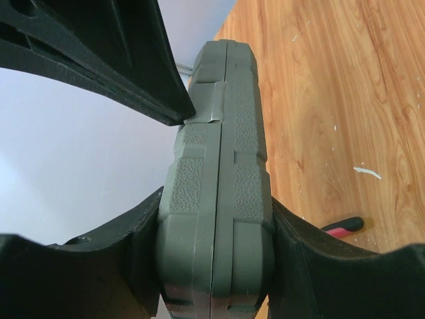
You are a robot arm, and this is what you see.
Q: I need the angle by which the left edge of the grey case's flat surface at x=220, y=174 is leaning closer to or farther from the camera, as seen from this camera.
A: 3 degrees closer to the camera.
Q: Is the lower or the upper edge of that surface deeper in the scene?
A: The upper edge.
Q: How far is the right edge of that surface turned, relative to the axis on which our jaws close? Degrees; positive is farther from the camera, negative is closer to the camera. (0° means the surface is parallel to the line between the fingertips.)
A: 2
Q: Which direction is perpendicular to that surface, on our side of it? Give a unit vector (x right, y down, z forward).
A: [0.02, -0.62, -0.78]
